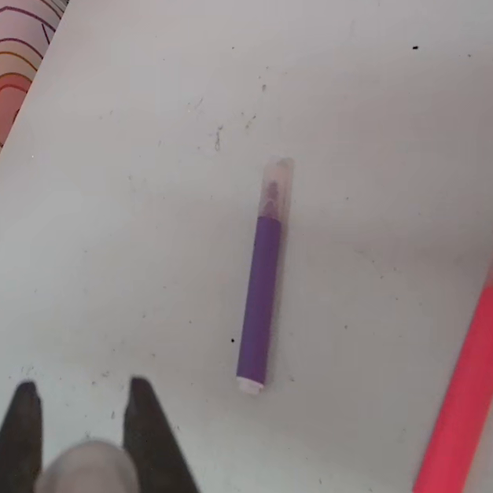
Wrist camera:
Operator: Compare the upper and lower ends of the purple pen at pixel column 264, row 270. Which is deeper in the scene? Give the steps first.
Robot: Ends: upper column 280, row 159; lower column 247, row 391
Axis, lower to upper (right, down, forward): [0.19, -0.92, 0.35]
Result: upper
